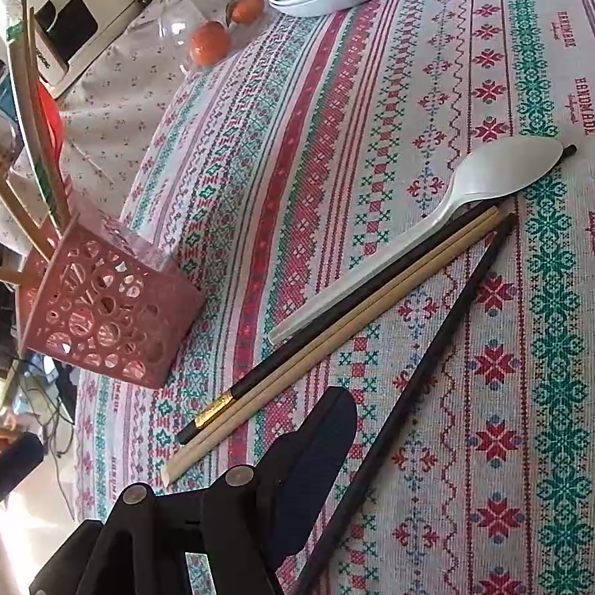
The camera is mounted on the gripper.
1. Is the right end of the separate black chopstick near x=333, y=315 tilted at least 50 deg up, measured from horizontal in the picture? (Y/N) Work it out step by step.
Ends: right x=500, y=196; left x=177, y=441
Result: N
